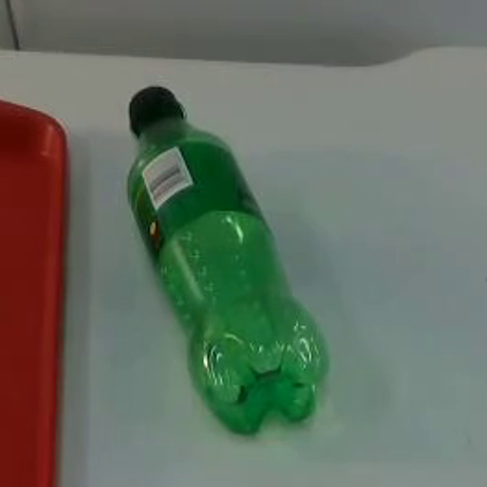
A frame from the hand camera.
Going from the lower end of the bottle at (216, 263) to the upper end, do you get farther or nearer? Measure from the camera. Farther
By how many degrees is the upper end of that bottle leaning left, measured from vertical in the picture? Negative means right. 20
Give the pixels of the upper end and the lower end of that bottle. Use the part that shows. (151, 86) and (277, 429)
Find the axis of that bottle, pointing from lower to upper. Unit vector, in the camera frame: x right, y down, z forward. [-0.27, -0.68, 0.68]
